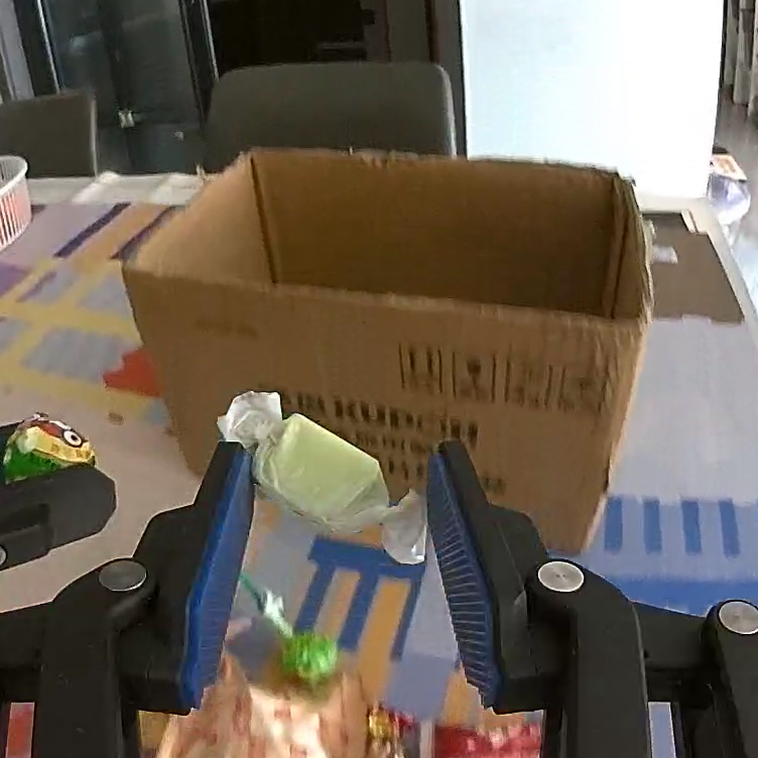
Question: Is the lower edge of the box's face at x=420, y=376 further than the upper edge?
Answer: Yes.

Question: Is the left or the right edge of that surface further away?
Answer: Left.

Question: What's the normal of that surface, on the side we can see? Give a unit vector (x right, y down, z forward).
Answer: (-0.30, 0.65, -0.69)

